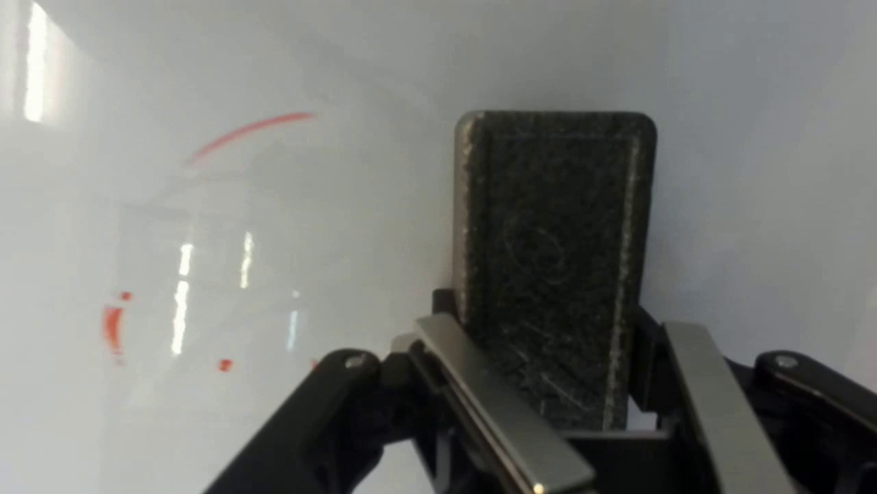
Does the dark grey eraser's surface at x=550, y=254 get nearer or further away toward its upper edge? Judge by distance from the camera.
Nearer
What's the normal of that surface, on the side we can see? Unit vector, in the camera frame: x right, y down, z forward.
x=0.05, y=0.19, z=-0.98
